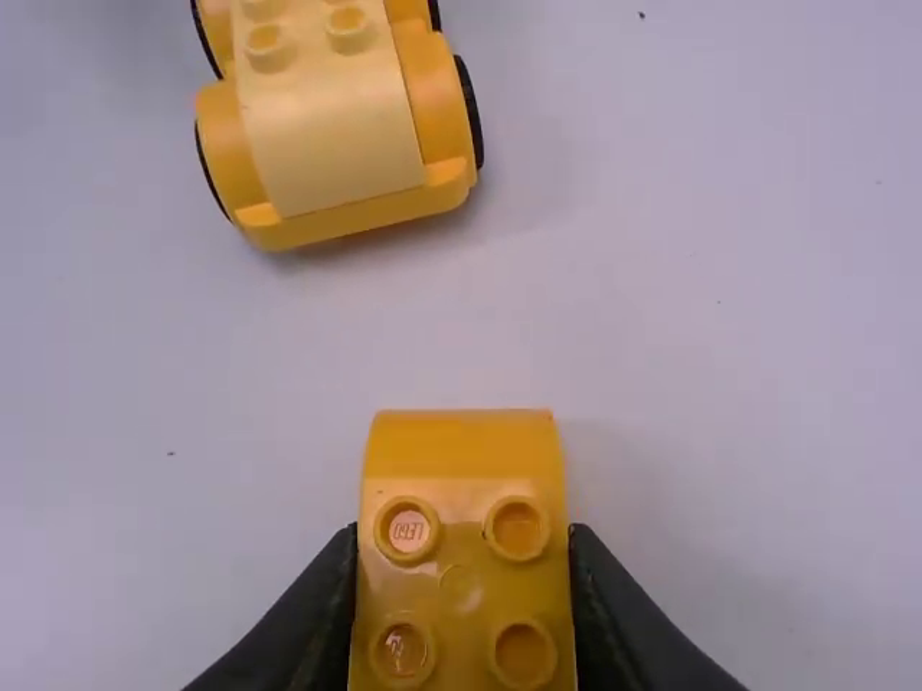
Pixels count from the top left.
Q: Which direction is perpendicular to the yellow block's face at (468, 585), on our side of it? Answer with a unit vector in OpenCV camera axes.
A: x=-0.03, y=-0.30, z=-0.95
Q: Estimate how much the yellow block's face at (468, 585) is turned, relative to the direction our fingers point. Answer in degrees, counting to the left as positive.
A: 1
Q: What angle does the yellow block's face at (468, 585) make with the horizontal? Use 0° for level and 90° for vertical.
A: 8 degrees
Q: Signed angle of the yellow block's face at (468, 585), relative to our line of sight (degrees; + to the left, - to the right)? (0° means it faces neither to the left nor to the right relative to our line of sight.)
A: 1
